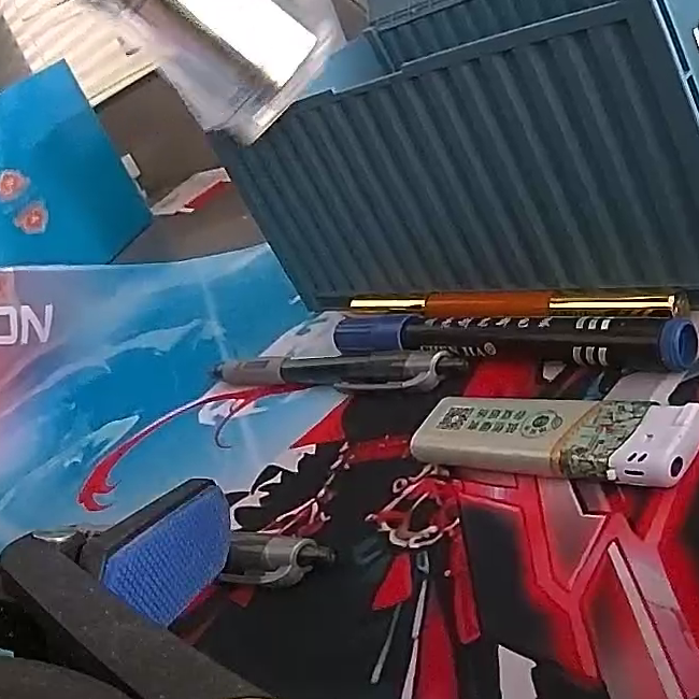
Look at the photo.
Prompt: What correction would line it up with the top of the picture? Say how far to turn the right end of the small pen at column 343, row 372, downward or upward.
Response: 0 degrees.

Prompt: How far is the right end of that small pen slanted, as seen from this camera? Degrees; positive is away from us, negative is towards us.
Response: -50

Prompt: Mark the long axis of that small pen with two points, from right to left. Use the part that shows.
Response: column 470, row 371 and column 216, row 371

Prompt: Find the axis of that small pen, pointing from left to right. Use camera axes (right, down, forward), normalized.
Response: (0.67, -0.02, -0.74)

